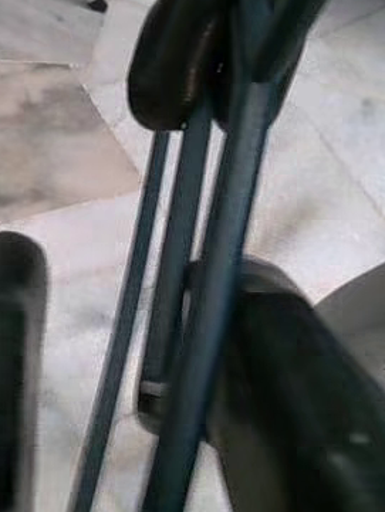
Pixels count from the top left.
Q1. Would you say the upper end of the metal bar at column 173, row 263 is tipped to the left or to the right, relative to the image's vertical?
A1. right

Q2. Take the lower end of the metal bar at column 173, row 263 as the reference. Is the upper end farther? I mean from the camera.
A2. yes

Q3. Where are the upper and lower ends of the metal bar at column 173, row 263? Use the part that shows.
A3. column 202, row 99 and column 144, row 428

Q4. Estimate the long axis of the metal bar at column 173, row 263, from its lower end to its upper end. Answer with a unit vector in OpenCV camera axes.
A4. x=0.15, y=-0.93, z=0.33

